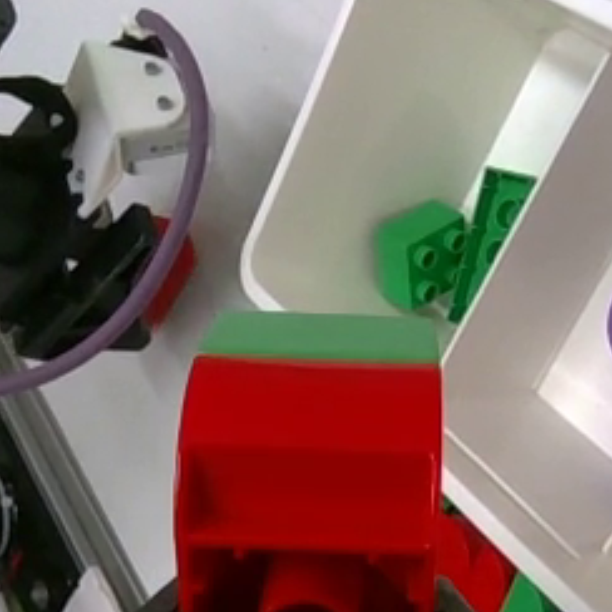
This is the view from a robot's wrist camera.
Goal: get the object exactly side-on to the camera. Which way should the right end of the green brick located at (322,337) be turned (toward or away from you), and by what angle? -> Turn it 6 degrees away from me
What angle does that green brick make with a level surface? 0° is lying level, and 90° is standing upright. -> 41 degrees
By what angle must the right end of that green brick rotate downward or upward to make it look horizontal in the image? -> Turn it 4 degrees up
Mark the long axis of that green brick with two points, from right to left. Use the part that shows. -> (438,345) and (204,330)
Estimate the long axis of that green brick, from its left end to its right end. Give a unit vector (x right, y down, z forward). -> [0.99, 0.06, -0.12]
